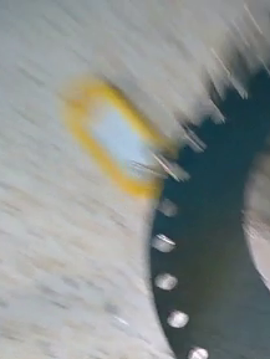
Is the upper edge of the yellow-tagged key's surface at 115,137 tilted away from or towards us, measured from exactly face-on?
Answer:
Away.
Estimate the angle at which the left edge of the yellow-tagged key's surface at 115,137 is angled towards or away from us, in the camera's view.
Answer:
Away by 36 degrees.
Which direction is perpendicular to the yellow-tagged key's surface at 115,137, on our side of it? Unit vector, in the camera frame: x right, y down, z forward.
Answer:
[-0.56, -0.15, -0.82]
